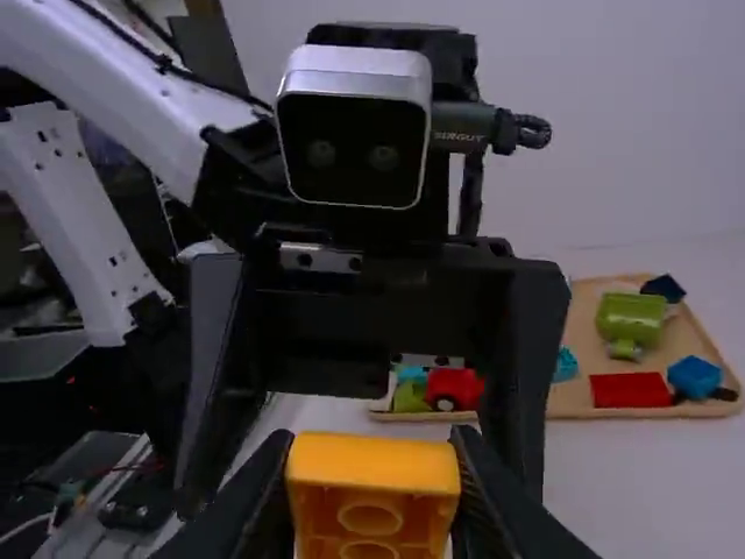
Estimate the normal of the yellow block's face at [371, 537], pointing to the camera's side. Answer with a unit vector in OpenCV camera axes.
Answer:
x=-0.03, y=0.48, z=-0.88
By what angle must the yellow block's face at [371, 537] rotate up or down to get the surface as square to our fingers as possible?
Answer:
turn it 4° up
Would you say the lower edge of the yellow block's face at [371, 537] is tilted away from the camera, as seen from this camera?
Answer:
yes
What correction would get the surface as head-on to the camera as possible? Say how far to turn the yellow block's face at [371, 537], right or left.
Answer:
turn it 4° right
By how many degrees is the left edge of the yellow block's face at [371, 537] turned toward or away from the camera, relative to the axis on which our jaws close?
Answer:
2° away
